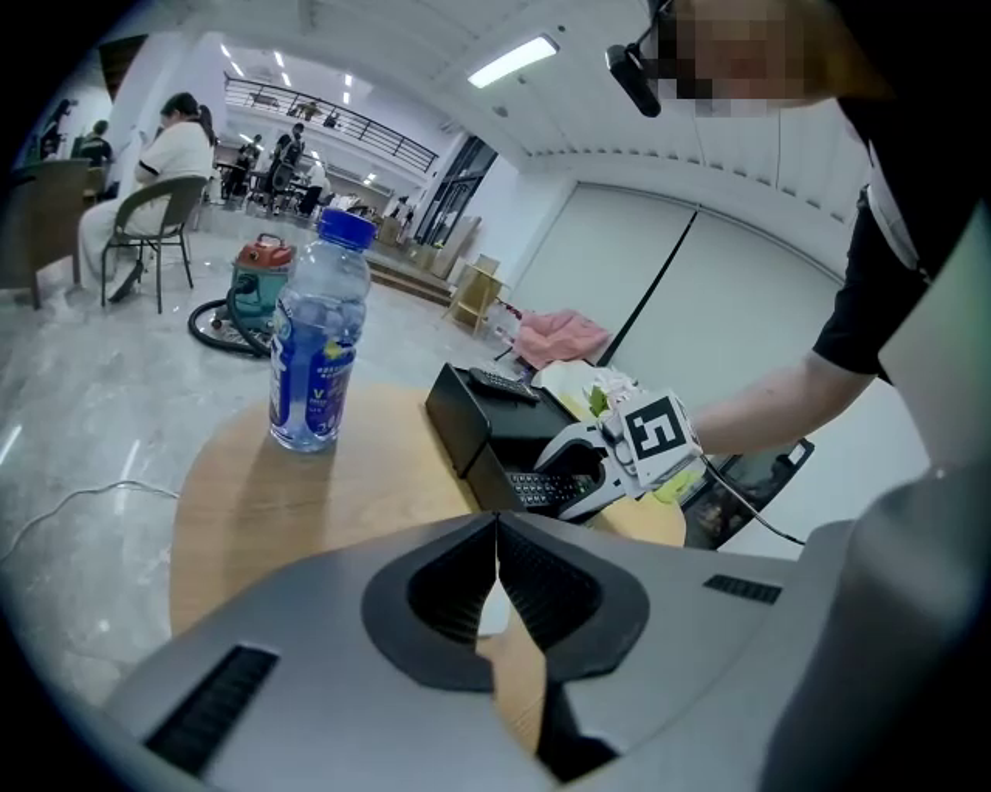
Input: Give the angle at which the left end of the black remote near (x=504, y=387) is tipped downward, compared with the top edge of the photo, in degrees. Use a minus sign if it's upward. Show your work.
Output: Ends: left (x=467, y=376); right (x=540, y=398)
Result: -16
